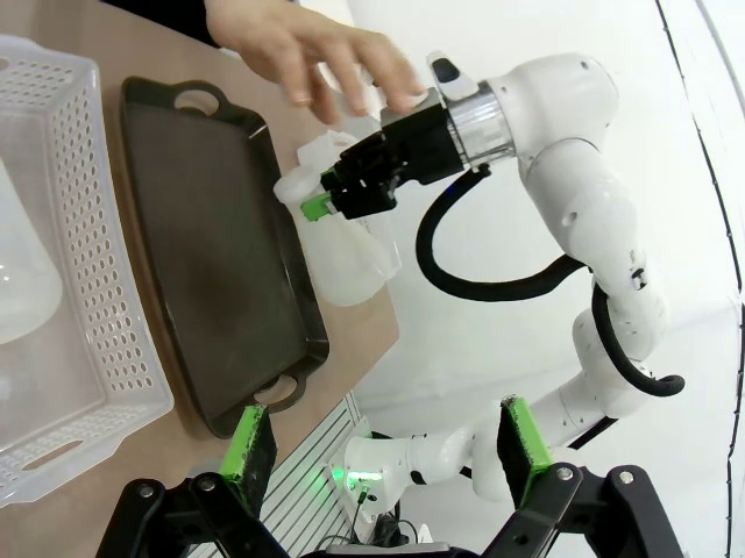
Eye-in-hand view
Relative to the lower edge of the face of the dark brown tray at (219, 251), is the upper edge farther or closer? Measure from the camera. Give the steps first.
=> Normal (right, down, forward): x=0.91, y=-0.24, z=-0.35
Result: farther
